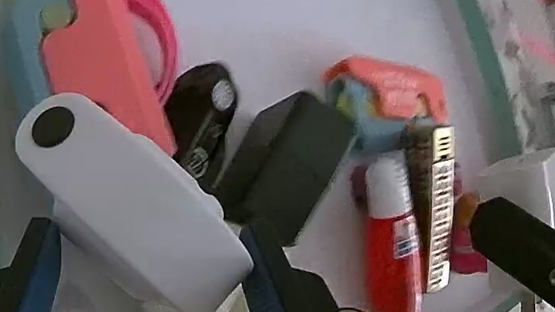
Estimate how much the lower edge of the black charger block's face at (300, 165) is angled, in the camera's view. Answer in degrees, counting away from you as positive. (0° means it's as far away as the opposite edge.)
-6

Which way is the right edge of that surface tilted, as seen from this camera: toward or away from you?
away

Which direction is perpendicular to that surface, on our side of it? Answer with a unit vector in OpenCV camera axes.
(0.53, -0.09, -0.84)

